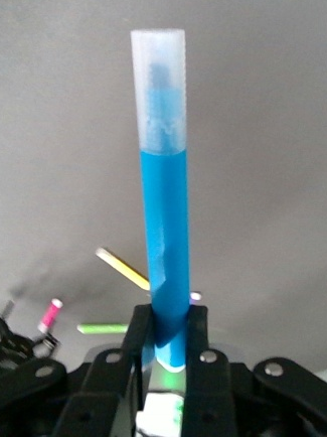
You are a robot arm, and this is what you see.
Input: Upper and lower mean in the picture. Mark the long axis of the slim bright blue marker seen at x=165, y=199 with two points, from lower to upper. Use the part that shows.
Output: x=173, y=370 and x=159, y=30
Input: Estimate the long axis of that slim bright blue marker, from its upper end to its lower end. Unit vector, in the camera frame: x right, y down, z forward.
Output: (0.04, 0.88, 0.47)
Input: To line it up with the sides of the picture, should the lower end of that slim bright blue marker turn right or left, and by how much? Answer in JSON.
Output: {"turn": "left", "degrees": 2}
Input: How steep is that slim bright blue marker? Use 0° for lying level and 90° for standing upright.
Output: 17°
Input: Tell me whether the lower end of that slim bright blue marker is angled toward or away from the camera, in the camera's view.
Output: Away
